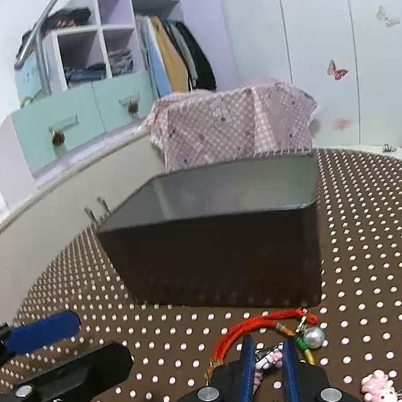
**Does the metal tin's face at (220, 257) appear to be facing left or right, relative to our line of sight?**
Left.

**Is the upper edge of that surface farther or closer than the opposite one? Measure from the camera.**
Closer.

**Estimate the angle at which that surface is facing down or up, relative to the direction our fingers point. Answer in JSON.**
{"direction": "down", "degrees": 28}

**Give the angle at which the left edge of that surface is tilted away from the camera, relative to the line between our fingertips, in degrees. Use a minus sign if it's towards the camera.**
8

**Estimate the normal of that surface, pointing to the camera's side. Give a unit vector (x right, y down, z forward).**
(-0.34, 0.44, -0.83)

